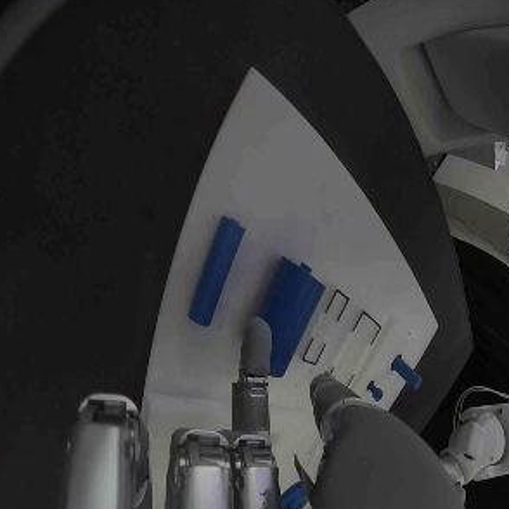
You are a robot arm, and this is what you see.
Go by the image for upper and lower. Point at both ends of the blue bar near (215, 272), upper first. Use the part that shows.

(236, 221) and (197, 323)

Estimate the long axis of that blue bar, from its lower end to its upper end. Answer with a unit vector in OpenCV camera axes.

(0.47, -0.88, -0.03)

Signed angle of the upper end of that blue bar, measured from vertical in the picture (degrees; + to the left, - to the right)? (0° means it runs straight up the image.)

-21

